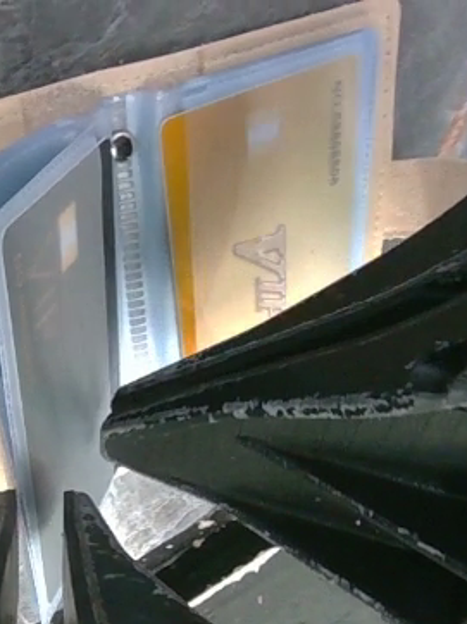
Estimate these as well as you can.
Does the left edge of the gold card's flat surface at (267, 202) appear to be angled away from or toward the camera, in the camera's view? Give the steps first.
Normal (right, down, forward): [0.60, 0.32, -0.73]
Result: toward the camera
